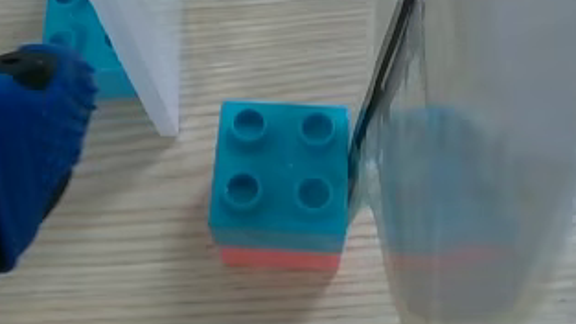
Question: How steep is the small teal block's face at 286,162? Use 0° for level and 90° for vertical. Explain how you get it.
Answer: Normal (right, down, forward): [-0.02, -0.30, -0.95]
Up: [-0.02, -0.34, -0.94]
Result: 2°

